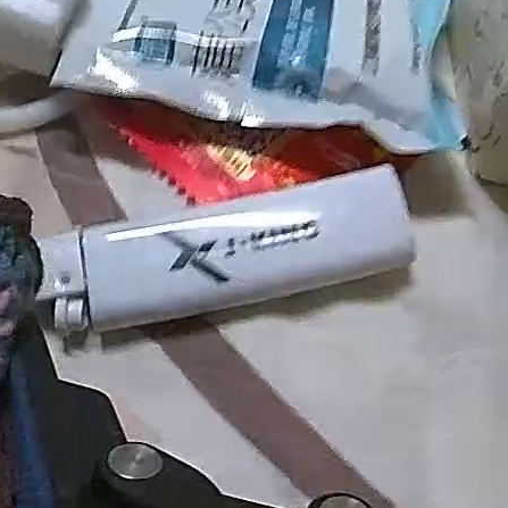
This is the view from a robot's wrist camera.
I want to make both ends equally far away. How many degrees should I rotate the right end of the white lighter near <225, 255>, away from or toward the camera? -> Turn it toward the camera by 6°.
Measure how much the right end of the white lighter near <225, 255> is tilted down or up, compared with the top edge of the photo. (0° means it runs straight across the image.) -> Up by 13°.
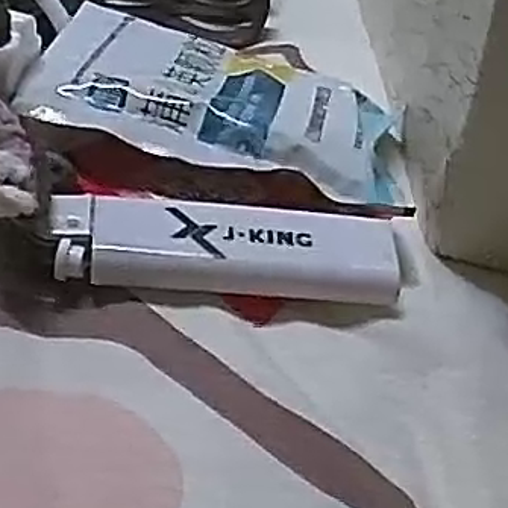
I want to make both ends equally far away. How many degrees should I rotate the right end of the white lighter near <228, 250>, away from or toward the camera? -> Turn it toward the camera by 7°.
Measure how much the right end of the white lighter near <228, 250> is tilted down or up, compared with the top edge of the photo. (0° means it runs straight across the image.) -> Down by 5°.
